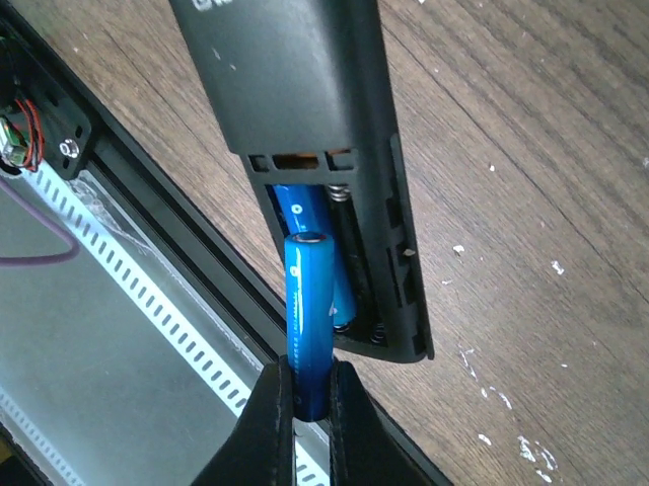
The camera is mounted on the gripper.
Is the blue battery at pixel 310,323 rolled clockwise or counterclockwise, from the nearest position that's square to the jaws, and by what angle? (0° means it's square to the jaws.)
0°.
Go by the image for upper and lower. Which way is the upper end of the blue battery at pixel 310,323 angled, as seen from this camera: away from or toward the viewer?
Toward.
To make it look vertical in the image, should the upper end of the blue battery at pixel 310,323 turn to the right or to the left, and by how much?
Turn it 1° right.
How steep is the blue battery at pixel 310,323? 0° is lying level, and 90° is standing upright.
3°.
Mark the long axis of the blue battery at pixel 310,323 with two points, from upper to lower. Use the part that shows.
308,232 and 311,421
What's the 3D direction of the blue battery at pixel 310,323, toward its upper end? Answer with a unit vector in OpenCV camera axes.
(0.00, -0.96, -0.28)
